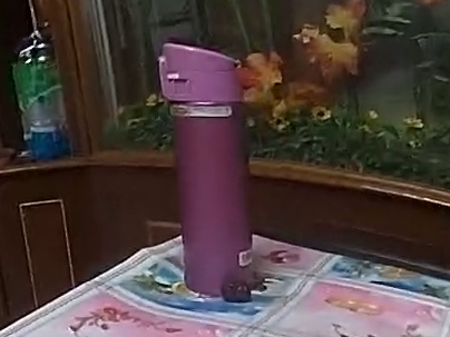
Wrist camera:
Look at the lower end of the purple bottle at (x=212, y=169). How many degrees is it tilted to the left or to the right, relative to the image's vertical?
to the right by 5 deg
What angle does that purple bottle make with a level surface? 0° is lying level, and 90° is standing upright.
88 deg
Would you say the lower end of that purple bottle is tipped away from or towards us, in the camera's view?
away from us
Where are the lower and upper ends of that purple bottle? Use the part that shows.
(x=220, y=298) and (x=196, y=42)
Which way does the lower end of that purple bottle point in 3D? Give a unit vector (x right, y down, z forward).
x=0.03, y=0.98, z=0.17
